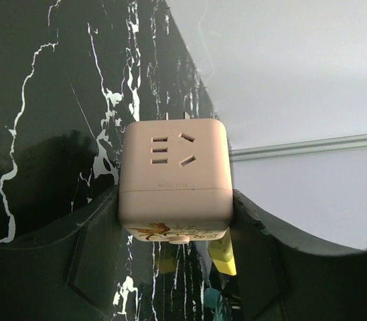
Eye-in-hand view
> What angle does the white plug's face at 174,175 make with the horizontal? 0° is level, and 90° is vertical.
71 degrees.
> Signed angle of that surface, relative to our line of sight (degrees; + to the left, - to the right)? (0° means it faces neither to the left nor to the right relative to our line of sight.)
2
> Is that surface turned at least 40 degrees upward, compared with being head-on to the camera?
No.
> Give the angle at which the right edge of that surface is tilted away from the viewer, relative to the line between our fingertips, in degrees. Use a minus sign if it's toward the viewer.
-1
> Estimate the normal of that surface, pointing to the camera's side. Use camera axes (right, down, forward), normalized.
(0.00, -0.40, -0.92)
